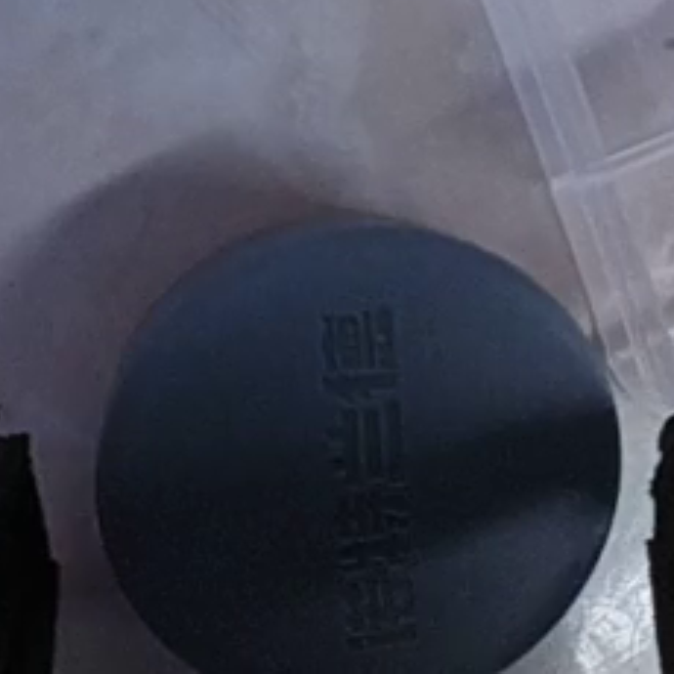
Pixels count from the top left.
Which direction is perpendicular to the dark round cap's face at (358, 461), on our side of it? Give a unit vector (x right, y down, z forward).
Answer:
x=0.09, y=0.12, z=-0.99
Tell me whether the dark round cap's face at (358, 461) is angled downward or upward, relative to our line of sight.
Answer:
down
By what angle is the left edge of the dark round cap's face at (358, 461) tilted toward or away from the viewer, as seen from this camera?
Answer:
toward by 7 degrees
